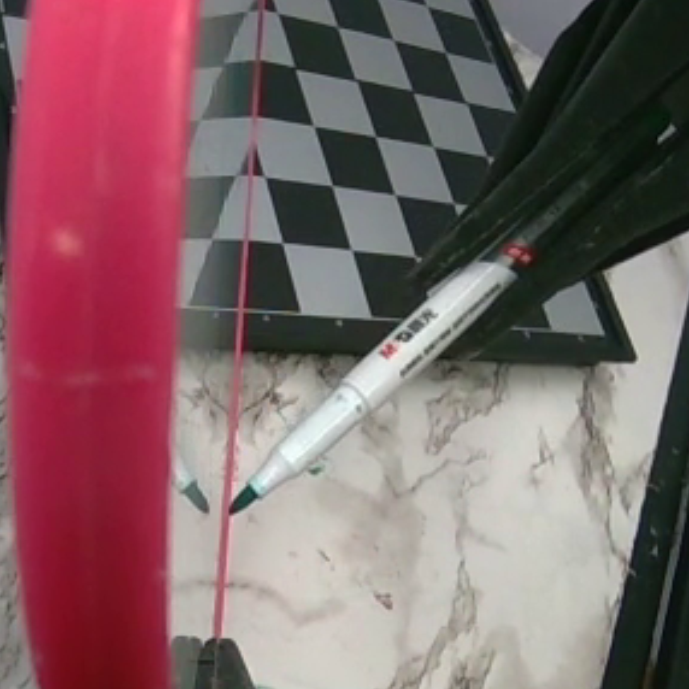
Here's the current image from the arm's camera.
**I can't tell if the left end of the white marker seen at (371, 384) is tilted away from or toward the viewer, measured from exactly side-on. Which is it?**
toward

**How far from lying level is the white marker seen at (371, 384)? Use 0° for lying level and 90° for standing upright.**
25°

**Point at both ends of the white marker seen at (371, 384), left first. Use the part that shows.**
(231, 511) and (522, 246)

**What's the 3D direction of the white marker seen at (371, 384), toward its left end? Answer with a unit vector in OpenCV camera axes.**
x=-0.70, y=0.62, z=-0.36

